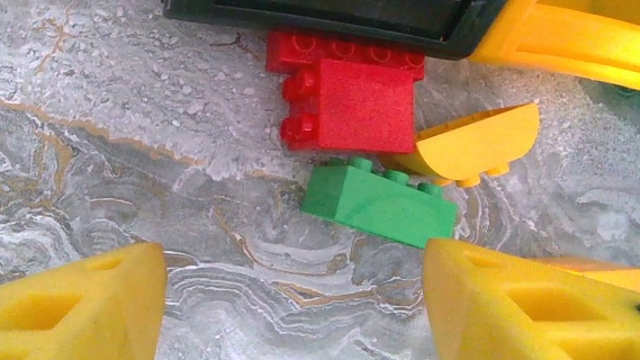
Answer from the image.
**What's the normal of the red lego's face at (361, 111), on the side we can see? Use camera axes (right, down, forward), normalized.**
(0.38, 0.01, -0.92)

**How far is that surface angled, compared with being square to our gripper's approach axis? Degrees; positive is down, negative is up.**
-35

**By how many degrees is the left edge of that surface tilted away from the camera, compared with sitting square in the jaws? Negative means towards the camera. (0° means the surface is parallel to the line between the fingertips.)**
-19

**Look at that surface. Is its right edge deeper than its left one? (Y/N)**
Y

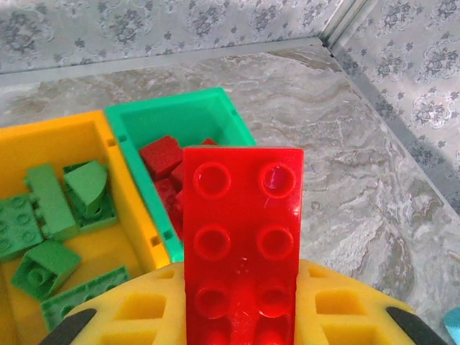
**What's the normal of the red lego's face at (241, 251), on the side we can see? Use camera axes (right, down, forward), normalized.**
(0.00, 0.10, -0.99)

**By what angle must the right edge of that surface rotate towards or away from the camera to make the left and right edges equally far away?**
turn it towards the camera by 2 degrees

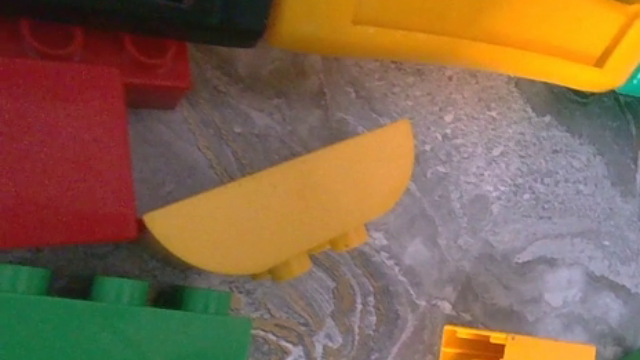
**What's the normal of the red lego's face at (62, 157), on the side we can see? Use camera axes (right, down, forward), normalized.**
(0.38, -0.14, -0.92)

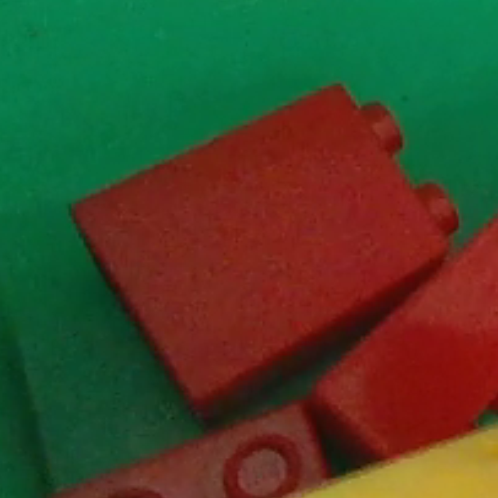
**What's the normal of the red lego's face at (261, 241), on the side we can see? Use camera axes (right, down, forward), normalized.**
(-0.05, -0.22, -0.97)

